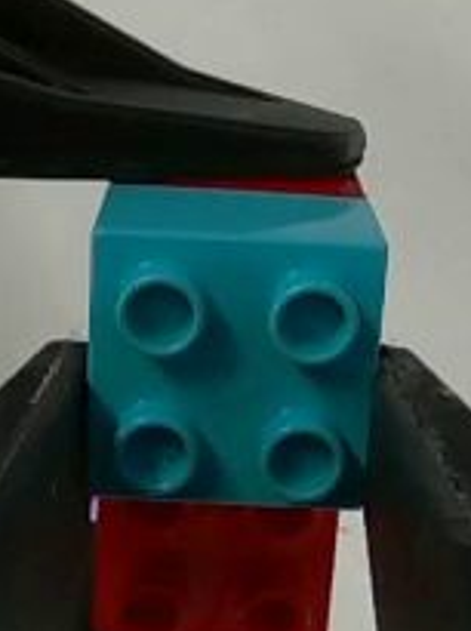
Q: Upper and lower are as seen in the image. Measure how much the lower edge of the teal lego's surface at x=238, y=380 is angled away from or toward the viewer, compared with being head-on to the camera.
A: 18° away
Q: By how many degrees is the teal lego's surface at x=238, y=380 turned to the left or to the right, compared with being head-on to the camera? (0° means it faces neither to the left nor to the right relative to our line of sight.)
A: 3° right
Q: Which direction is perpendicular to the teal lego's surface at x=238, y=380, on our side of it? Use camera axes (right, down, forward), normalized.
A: [0.05, 0.26, -0.96]
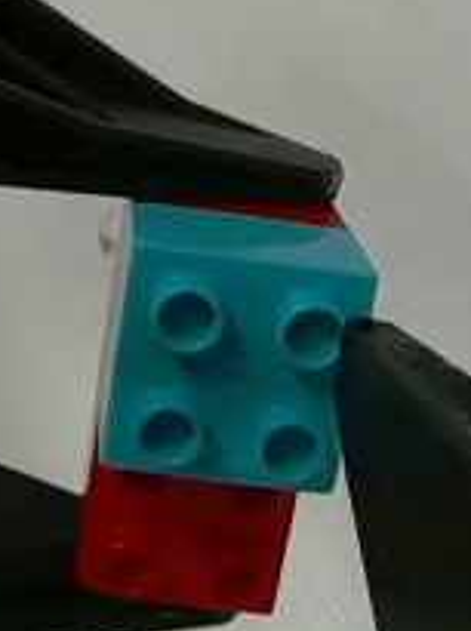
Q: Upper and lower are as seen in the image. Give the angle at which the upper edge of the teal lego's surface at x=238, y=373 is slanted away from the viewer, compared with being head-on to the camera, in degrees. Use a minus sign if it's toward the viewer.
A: -23
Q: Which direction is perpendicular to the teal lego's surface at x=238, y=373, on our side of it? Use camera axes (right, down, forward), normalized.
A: [0.04, 0.35, -0.94]
